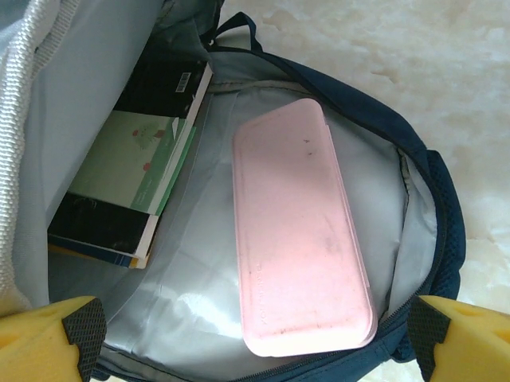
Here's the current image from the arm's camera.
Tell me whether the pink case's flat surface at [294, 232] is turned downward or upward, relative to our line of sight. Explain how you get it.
Normal (right, down, forward): (-0.34, -0.39, -0.86)
Result: upward
